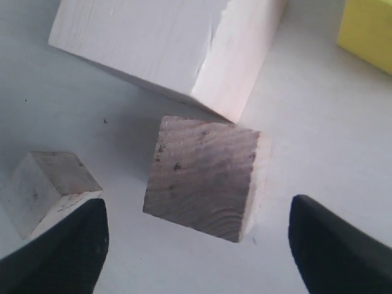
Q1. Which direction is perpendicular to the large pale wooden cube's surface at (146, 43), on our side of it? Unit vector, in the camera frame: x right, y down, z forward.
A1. (-0.33, -0.04, -0.94)

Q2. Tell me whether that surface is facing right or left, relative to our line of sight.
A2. left

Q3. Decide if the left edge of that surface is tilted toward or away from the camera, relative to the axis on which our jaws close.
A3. away from the camera

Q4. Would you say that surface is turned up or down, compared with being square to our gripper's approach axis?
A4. up

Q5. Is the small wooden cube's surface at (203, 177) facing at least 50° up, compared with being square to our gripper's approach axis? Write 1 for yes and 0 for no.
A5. 0

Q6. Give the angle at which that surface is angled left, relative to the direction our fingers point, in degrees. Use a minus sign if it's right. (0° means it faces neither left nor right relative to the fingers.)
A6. 24

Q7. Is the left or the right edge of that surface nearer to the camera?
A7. the right edge

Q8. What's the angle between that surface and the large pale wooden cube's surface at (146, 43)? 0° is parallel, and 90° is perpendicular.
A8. 2°

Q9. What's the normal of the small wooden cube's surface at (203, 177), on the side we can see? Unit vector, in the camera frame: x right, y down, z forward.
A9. (-0.35, -0.06, -0.94)

